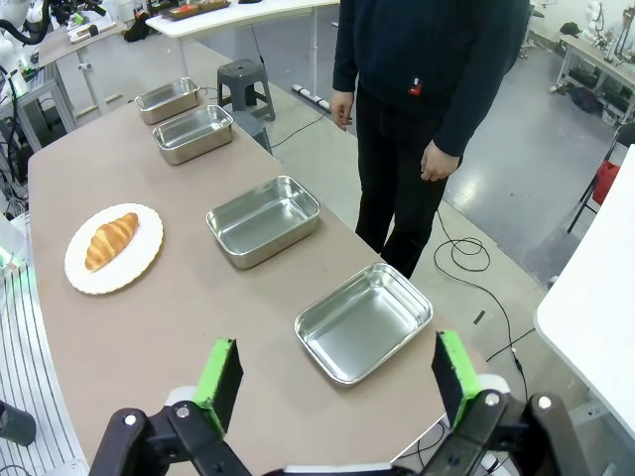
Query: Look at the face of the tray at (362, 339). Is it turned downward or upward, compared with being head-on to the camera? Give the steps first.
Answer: Normal (right, down, forward): [0.01, -0.63, -0.78]
Result: Upward.
